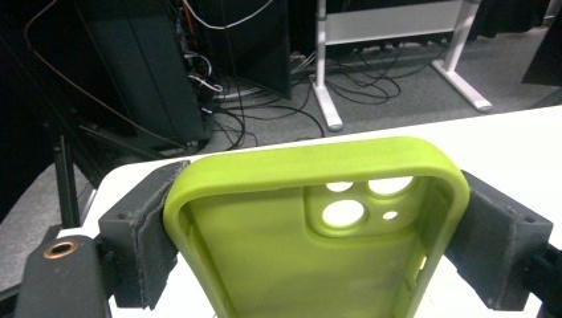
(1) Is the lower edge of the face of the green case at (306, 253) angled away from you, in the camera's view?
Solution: yep
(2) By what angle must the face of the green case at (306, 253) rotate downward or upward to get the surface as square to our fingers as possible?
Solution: turn it upward by 17 degrees
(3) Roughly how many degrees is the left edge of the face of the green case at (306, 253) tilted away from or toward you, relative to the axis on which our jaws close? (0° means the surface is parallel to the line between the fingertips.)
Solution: toward me by 1 degree
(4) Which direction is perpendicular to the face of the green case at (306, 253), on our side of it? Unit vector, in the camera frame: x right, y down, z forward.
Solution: x=0.02, y=0.58, z=-0.81
